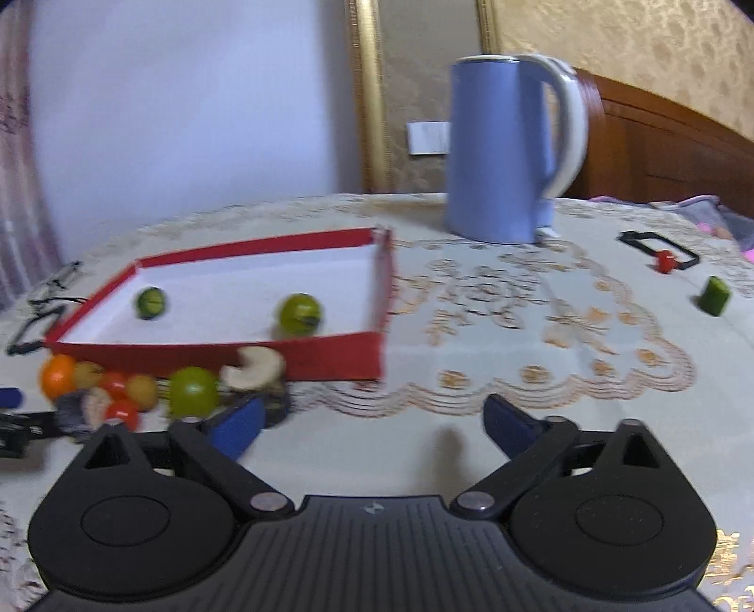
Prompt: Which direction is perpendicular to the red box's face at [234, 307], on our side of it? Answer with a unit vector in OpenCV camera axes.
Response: x=-0.08, y=-0.85, z=-0.52

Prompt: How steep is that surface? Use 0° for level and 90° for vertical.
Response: 2 degrees

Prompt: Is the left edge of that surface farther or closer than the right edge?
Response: Farther

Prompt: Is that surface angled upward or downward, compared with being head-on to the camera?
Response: Upward

